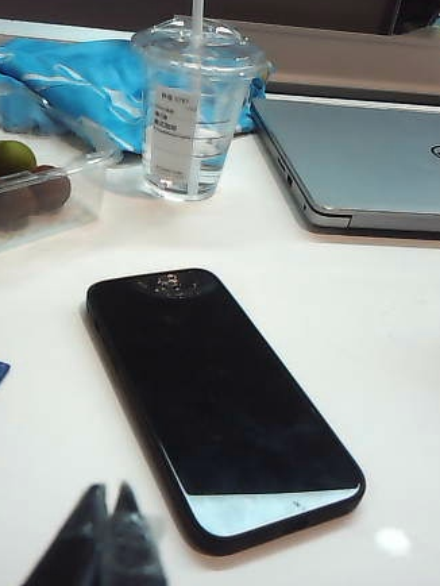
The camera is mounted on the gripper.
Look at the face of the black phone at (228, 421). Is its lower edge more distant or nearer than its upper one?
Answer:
Nearer
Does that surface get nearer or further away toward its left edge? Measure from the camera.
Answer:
Nearer
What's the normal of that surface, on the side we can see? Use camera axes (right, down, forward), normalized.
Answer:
x=0.16, y=-0.78, z=-0.60
